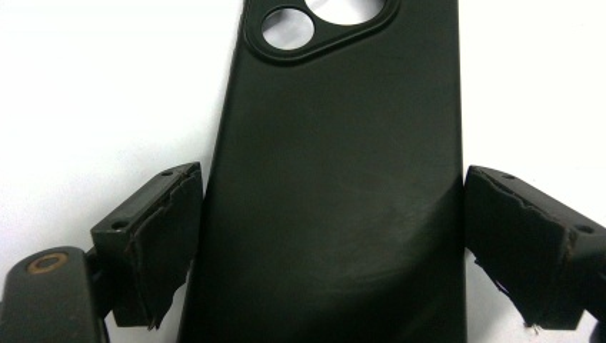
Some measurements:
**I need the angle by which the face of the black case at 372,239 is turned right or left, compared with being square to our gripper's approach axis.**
5° left

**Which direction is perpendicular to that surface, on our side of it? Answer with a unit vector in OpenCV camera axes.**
x=-0.07, y=-0.22, z=-0.97

